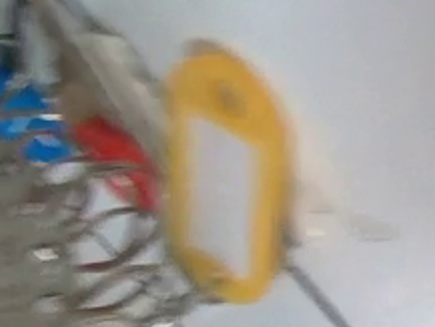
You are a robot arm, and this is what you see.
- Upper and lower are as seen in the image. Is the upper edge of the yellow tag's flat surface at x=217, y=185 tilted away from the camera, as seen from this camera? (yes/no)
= no
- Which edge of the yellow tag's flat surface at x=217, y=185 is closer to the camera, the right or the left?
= the right edge
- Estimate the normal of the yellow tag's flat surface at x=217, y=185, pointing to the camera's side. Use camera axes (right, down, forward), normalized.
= x=-0.76, y=0.36, z=-0.55
